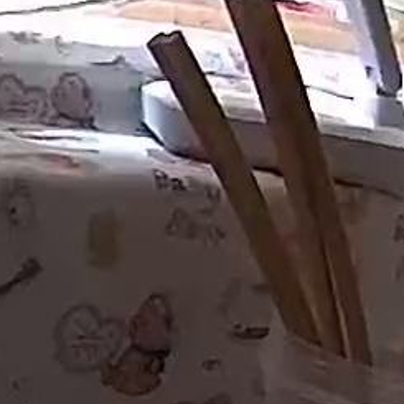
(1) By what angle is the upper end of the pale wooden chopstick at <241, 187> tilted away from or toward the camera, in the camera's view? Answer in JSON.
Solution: {"direction": "toward", "degrees": 25}
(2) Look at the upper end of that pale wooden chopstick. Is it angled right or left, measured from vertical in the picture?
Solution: Left
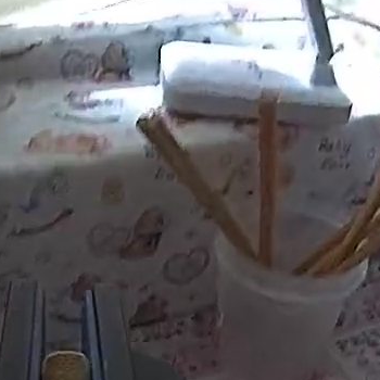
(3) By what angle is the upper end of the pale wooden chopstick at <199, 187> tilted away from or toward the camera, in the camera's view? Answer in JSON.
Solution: {"direction": "toward", "degrees": 42}
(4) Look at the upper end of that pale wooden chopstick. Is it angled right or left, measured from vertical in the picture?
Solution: Left
